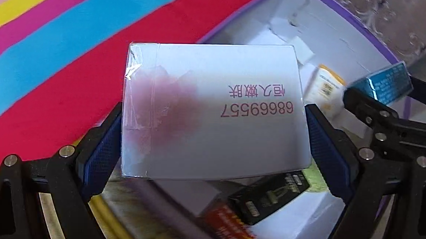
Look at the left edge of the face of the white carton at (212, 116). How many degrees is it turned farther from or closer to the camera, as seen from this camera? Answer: Closer by 5 deg
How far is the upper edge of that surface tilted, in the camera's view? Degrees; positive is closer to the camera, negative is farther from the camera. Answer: -7
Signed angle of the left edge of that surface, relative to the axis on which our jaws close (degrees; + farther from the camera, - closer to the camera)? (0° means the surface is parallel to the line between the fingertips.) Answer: -5
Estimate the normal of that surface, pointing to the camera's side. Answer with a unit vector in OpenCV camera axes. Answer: [0.09, -0.11, -0.99]
